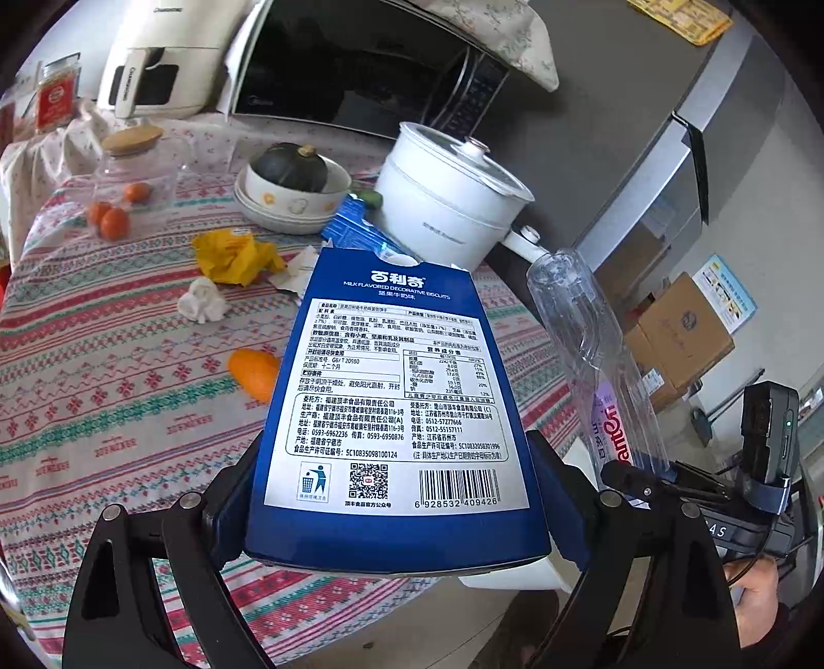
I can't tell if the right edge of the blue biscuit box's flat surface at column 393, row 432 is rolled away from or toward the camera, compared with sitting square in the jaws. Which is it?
Away from the camera.
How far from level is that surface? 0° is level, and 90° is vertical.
15°.
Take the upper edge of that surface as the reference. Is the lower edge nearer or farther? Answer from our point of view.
Nearer.
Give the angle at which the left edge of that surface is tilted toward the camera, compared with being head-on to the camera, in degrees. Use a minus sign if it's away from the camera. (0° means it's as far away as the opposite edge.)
10
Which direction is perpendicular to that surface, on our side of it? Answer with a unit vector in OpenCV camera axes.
(0.19, -0.71, -0.68)
